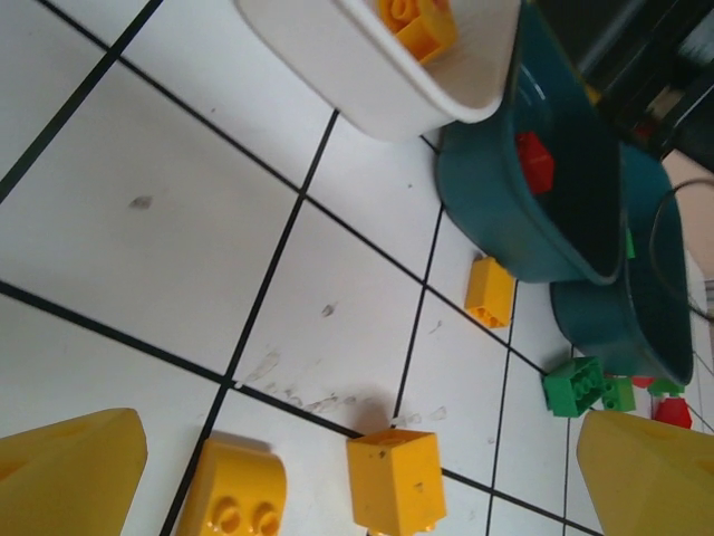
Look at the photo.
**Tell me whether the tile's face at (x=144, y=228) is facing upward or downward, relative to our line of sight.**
up

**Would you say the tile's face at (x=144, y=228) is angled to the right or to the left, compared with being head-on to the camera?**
right

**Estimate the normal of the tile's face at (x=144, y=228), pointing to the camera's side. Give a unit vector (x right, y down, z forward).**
x=0.65, y=-0.19, z=-0.73

